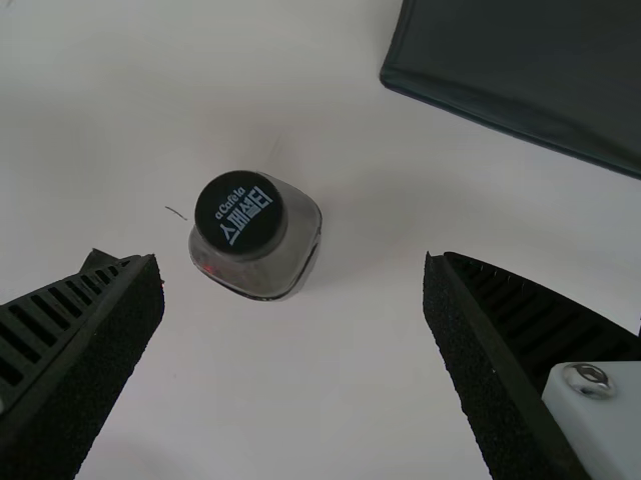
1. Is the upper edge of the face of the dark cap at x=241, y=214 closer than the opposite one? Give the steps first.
Normal (right, down, forward): [0.02, -0.18, -0.98]
Result: no
